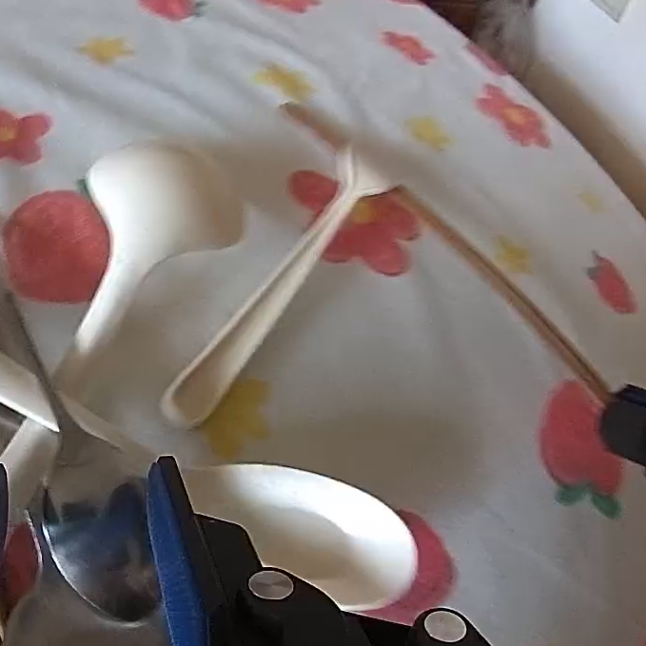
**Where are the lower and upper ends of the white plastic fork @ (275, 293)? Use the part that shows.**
(171, 421) and (373, 161)

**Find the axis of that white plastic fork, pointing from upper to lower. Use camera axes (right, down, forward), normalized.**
x=-0.44, y=0.63, z=-0.64

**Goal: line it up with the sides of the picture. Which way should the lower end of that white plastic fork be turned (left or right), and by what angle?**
Turn it 38 degrees right

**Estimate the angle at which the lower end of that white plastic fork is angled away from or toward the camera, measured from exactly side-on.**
43 degrees toward the camera

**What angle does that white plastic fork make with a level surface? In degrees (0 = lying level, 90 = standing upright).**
0 degrees

